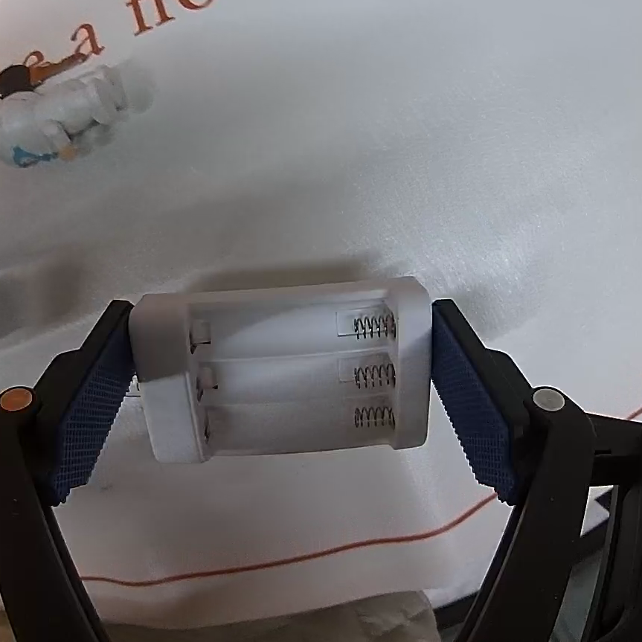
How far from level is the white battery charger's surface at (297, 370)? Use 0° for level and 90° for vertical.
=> 3°
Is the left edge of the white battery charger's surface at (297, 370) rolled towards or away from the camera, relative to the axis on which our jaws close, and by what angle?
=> 2° away from the camera
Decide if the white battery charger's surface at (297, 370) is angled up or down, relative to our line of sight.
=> down
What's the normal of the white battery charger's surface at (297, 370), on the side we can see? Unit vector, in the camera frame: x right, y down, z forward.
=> (0.06, 0.23, -0.97)
